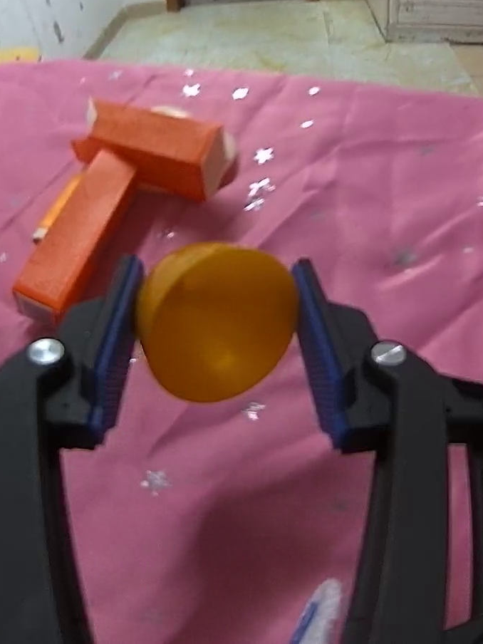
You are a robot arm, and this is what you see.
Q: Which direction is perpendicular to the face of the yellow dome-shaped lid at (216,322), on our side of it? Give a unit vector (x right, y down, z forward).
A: [0.37, 0.25, -0.89]
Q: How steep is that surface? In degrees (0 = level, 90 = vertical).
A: 52°
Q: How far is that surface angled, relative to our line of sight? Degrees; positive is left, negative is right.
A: -19
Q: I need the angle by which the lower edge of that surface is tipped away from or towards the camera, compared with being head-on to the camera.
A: away from the camera by 16°
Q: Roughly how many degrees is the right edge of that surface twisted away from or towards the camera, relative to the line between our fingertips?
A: away from the camera by 18°
